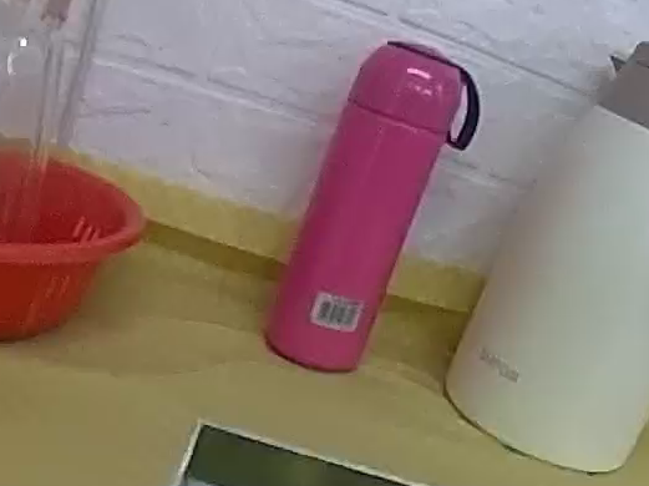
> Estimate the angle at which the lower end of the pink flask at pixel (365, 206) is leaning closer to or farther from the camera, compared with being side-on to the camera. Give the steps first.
Ends: lower (310, 366); upper (426, 48)
Axis, upper to lower (right, down, forward): (-0.31, 0.93, 0.18)
Result: farther from the camera by 8°
